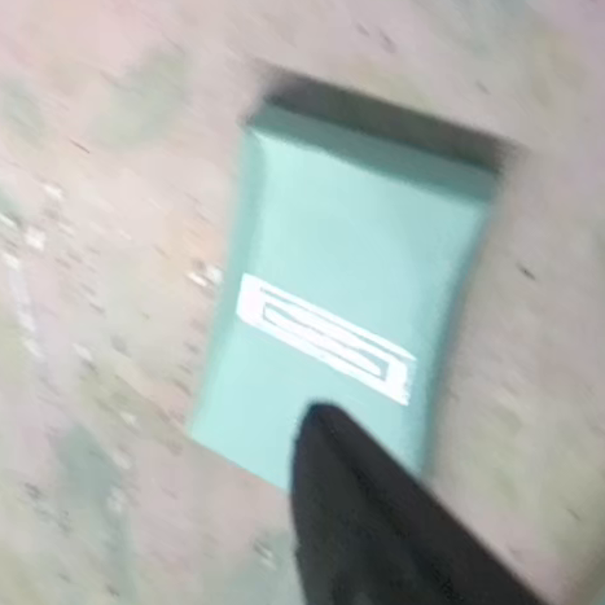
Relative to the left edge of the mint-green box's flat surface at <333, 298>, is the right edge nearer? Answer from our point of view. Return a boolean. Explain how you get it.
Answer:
Normal (right, down, forward): x=-0.27, y=0.38, z=-0.89
Result: True
